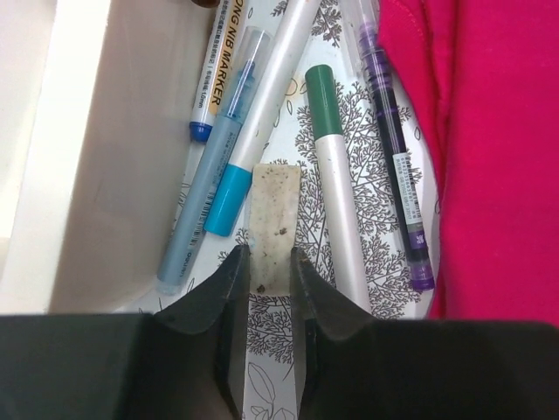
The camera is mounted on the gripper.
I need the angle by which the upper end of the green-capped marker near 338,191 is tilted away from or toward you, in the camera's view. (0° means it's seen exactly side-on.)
Away by 3 degrees
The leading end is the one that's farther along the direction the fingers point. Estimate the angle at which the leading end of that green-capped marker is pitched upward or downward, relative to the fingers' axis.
Up by 39 degrees
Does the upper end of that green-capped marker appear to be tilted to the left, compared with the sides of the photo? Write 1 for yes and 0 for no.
1
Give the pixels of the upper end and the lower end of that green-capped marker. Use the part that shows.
318,65 and 357,314
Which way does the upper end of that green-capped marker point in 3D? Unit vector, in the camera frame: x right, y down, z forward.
x=-0.15, y=-0.99, z=0.02
